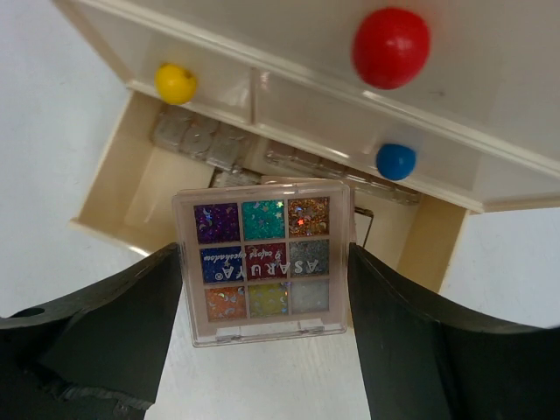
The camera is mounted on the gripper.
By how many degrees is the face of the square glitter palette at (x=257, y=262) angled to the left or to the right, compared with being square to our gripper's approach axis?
5° to the right.
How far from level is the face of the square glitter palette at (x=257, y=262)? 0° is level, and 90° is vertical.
17°.
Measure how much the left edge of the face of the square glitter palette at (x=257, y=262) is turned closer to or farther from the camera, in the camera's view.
1° closer to the camera.
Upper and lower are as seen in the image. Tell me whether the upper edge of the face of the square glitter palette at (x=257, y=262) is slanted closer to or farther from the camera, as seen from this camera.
Closer to the camera.
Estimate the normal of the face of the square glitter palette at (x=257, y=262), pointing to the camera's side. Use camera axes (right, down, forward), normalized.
x=0.07, y=0.22, z=-0.97
